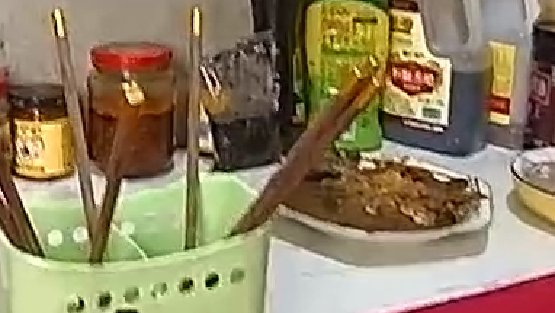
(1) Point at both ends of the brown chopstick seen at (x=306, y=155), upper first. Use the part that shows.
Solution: (x=375, y=67) and (x=235, y=241)
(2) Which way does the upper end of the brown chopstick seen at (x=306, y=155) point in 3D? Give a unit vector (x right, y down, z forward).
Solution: (0.56, -0.70, -0.44)
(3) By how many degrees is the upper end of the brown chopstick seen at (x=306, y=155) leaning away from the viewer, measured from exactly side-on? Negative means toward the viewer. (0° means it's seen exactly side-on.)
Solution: -25
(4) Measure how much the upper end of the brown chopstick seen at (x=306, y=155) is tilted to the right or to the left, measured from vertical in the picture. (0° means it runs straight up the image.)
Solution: right by 39°
